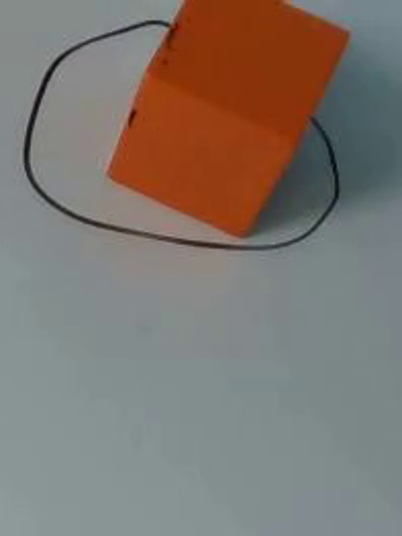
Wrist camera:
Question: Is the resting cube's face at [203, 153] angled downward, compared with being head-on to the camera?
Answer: yes

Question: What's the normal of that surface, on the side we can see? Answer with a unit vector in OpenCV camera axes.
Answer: (-0.30, 0.75, -0.58)

